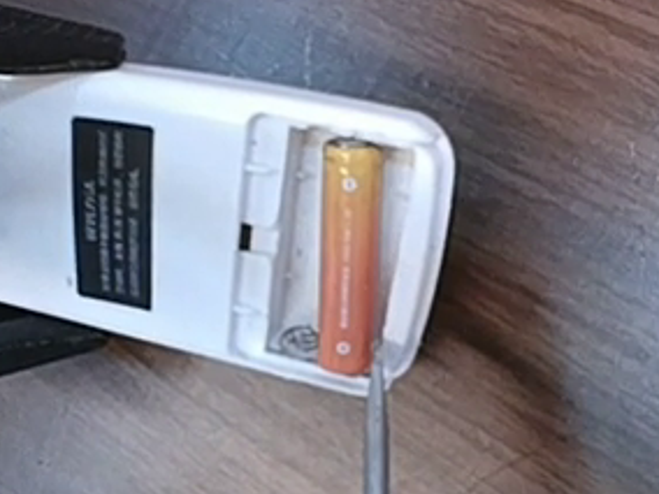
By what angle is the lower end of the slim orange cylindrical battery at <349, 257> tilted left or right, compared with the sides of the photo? 3 degrees left
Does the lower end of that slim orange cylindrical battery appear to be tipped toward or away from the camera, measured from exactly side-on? Away
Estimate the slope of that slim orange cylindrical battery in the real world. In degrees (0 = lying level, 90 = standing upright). 23 degrees
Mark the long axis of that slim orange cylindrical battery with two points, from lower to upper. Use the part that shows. <344, 374> and <355, 141>
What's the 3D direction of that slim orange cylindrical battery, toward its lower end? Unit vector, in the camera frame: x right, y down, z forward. [-0.03, 0.94, 0.33]
